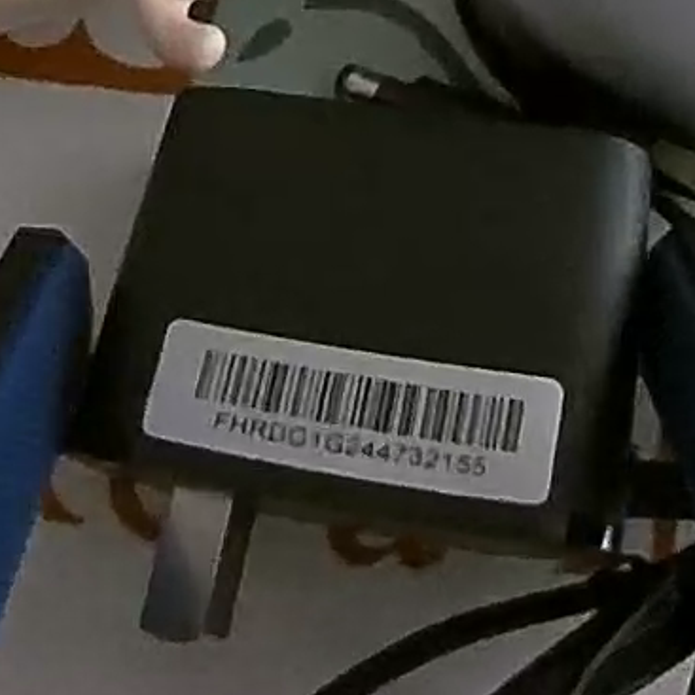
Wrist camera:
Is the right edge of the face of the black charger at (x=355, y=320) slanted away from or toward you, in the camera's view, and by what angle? 3° toward me.
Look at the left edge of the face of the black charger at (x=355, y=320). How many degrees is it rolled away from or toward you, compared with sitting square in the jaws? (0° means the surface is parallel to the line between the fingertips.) 3° away from me.
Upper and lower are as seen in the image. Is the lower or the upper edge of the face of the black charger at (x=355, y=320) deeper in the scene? The upper edge.
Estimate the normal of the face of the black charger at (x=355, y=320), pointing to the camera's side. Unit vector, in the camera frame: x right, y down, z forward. (-0.05, -0.20, -0.98)
